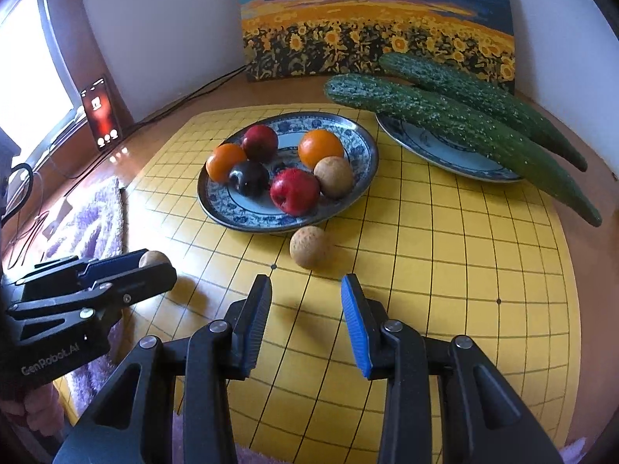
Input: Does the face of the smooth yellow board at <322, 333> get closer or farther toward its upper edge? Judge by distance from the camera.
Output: farther
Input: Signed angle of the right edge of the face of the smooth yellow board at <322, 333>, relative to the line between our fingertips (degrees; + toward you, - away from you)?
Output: 9
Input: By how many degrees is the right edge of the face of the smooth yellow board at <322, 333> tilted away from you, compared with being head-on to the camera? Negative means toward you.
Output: -6
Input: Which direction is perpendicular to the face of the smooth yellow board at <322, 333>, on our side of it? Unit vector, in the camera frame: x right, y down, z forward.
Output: x=-0.14, y=-0.57, z=-0.81
